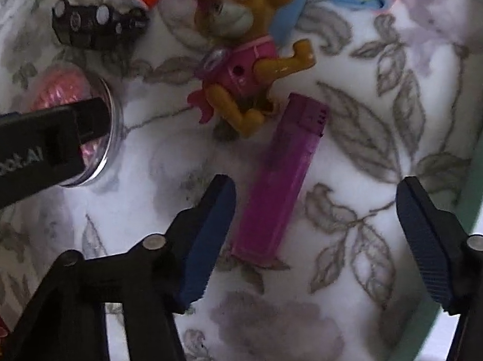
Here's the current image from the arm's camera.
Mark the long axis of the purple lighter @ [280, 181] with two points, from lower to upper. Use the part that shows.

[249, 262] and [311, 98]

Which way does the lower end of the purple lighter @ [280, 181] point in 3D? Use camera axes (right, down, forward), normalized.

[-0.36, 0.93, 0.11]

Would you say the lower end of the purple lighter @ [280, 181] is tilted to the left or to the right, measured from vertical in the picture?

to the left

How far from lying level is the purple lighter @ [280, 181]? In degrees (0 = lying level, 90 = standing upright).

1°

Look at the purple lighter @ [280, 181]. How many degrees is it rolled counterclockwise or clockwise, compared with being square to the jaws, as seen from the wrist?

clockwise by 23°

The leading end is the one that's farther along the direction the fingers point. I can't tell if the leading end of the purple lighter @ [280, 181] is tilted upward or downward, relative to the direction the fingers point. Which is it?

upward

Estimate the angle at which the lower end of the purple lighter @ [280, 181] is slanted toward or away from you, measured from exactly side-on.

away from me by 4°

